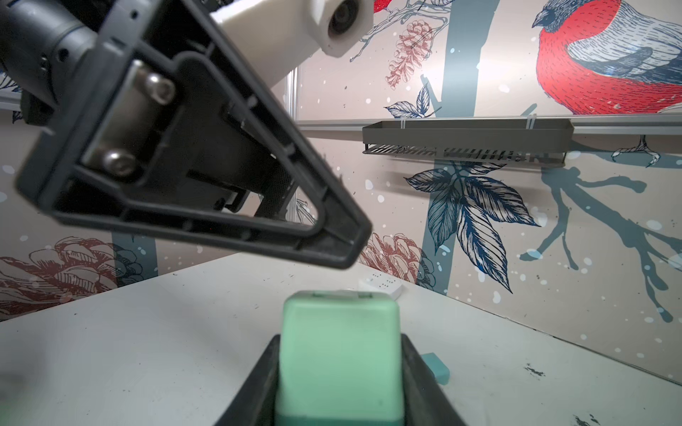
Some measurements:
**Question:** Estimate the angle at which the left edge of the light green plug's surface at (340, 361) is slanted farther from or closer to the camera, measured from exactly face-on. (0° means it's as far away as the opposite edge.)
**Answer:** 2° farther from the camera

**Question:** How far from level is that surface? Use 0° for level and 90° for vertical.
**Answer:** 67°

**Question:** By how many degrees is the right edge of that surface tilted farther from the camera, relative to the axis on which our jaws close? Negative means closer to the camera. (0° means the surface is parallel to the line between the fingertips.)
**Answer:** -2

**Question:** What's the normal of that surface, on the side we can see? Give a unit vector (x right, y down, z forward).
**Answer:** x=-0.03, y=-0.19, z=-0.98

